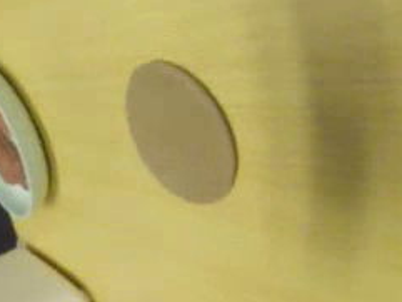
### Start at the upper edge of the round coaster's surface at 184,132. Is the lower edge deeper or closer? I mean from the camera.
deeper

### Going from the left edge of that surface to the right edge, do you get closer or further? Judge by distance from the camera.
closer

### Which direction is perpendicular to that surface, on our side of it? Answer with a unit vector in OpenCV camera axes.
[-0.72, 0.40, -0.57]

